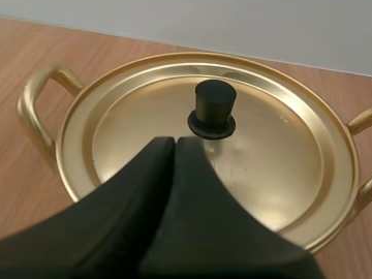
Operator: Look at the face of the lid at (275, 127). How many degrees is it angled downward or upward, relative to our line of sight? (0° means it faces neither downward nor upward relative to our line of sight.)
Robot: 51 deg upward
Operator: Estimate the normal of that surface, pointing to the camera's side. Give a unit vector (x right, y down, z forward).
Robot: [0.02, -0.75, -0.66]
